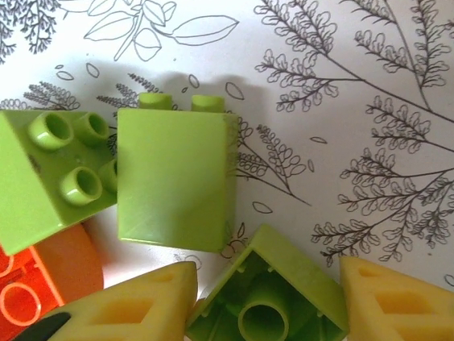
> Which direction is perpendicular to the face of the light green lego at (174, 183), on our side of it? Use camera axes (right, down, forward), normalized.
(-0.22, 0.18, -0.96)
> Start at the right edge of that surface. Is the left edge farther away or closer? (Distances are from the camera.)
Farther away.
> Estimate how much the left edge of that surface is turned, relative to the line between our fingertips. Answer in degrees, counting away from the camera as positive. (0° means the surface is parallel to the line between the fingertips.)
7
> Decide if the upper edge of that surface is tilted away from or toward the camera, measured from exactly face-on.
Toward.
